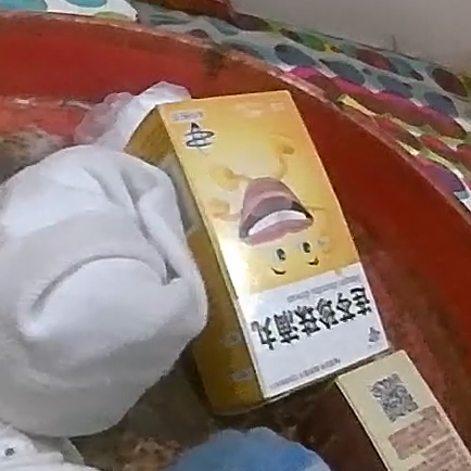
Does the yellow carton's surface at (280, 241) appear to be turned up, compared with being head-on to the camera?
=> yes
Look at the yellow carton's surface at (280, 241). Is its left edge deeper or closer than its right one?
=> closer
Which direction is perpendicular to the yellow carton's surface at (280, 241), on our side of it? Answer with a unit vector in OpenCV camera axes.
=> [0.51, -0.33, -0.79]
